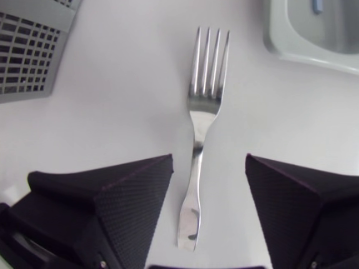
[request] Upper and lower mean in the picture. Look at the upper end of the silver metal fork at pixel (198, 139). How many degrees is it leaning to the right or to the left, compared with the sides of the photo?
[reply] 7° right
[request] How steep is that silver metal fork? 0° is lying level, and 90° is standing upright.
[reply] 1°
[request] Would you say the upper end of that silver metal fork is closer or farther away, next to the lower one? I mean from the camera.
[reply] closer
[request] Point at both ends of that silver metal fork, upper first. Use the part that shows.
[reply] (213, 28) and (186, 249)
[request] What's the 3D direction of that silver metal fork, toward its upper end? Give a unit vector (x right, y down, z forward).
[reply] [0.09, -0.95, -0.29]
